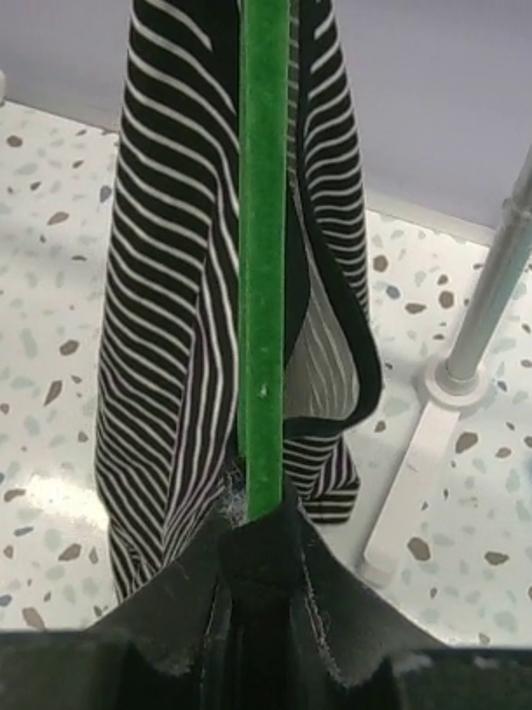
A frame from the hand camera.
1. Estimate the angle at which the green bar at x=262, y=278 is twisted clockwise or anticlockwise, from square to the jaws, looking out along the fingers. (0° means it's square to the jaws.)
clockwise by 1°
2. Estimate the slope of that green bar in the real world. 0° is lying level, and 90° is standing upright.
30°
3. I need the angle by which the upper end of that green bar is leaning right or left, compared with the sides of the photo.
right by 1°
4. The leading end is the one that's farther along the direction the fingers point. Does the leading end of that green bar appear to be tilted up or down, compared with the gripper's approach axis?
up
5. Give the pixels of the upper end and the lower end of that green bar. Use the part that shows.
x=266, y=0 and x=260, y=519
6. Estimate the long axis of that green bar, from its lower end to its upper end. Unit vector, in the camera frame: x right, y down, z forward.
x=0.01, y=-1.00, z=-0.07
